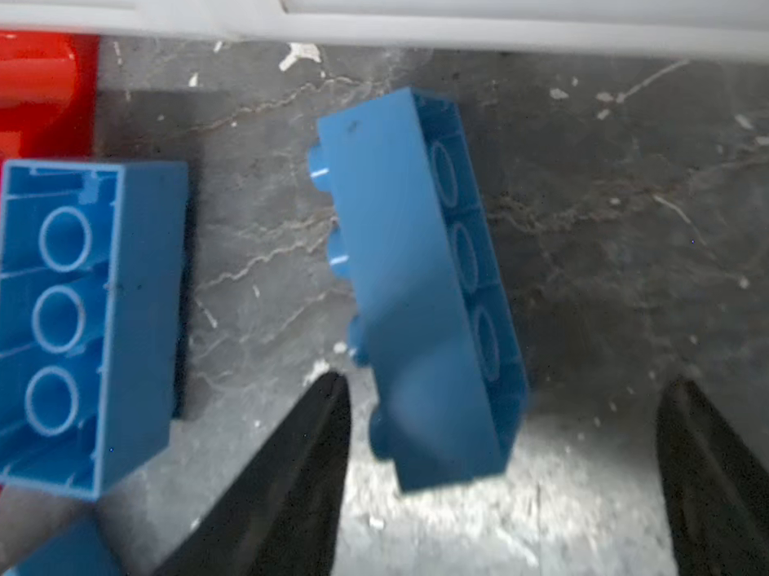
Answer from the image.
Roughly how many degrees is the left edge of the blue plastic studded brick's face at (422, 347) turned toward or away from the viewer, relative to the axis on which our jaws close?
away by 9 degrees
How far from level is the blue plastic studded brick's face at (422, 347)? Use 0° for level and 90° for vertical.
3 degrees
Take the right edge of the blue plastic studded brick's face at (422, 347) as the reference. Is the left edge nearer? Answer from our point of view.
no
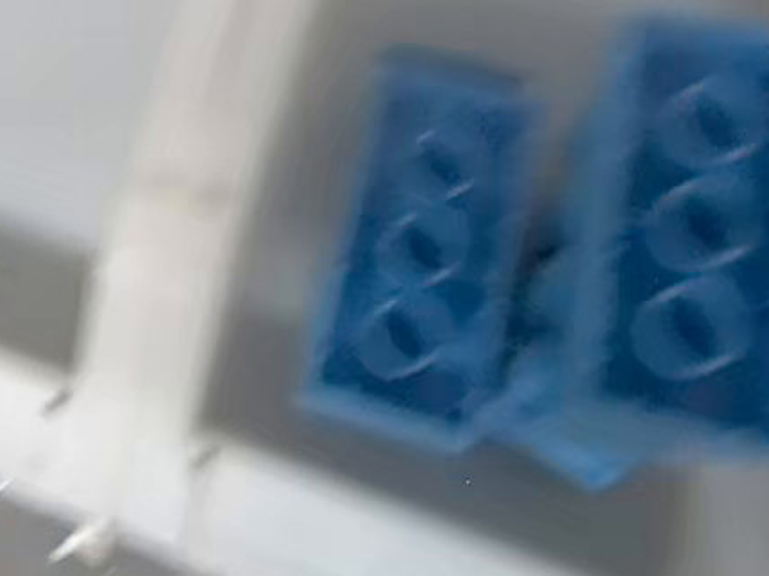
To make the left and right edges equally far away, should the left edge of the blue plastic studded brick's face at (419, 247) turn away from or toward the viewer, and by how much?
turn it away from the viewer by 8 degrees
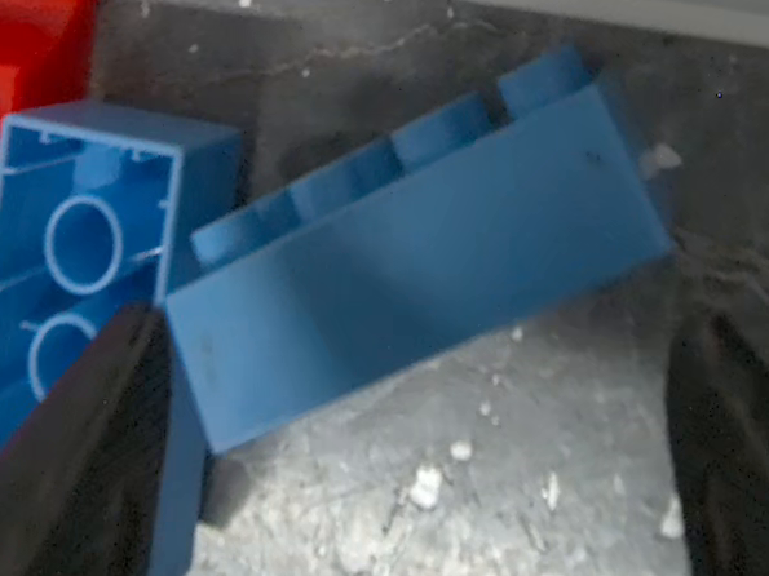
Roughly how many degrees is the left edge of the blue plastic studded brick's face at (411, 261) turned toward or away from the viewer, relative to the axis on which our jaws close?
away by 16 degrees
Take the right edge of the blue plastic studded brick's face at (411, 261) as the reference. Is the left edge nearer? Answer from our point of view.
no
